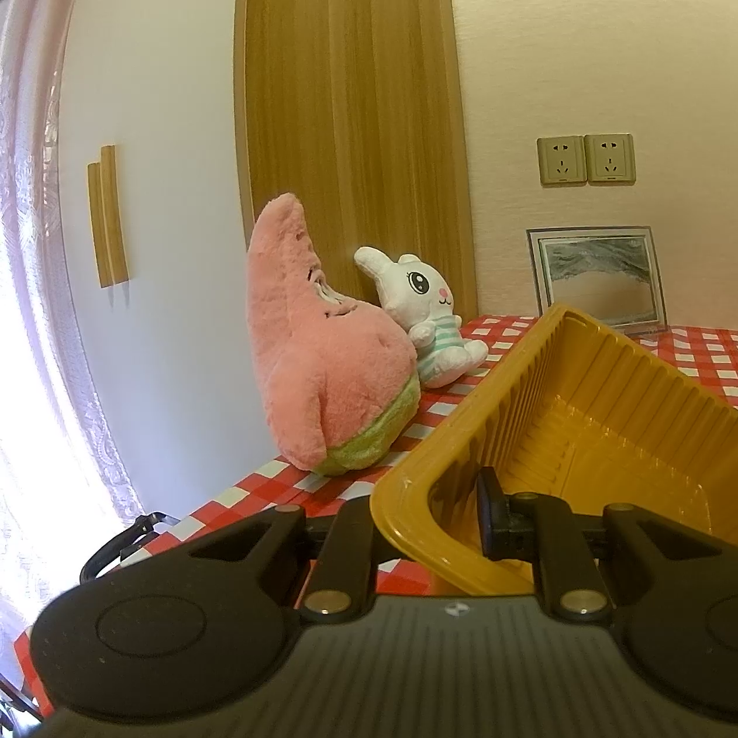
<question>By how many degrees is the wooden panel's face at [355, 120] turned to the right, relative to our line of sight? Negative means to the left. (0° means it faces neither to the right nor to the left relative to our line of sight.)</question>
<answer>53</answer>
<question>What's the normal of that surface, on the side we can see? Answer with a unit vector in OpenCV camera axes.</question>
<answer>[0.80, 0.08, -0.60]</answer>
